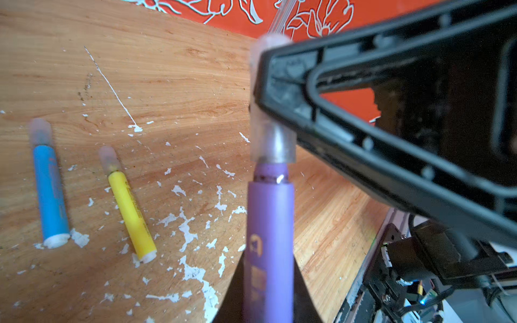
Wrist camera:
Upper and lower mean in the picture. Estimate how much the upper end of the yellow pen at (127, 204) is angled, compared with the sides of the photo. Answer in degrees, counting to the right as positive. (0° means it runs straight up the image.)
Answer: -23
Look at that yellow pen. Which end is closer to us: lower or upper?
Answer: lower
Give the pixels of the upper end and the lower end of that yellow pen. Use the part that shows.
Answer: (102, 146) and (151, 260)
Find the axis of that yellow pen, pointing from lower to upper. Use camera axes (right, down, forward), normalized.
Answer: x=-0.58, y=-0.78, z=0.26
